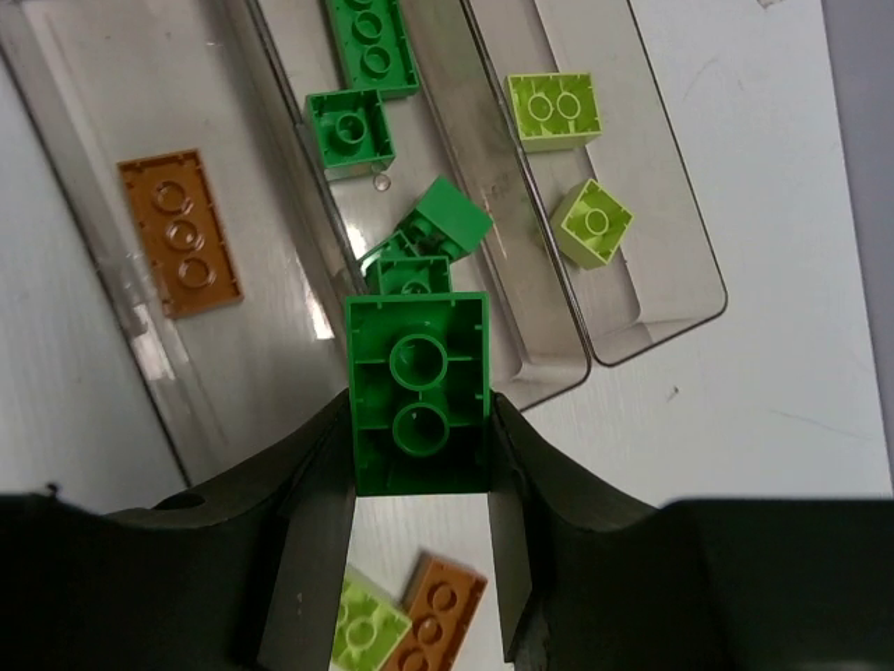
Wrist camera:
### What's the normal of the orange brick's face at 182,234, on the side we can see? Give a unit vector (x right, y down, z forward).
[0.22, 0.01, -0.98]

